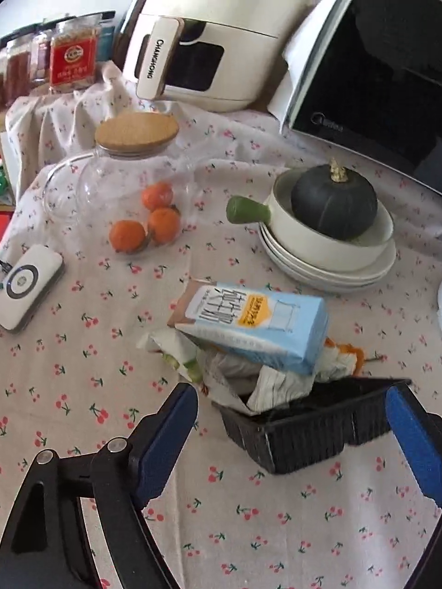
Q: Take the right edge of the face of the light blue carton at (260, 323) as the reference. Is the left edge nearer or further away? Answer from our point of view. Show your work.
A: Normal (right, down, forward): (-0.44, -0.52, -0.73)
Result: Further away
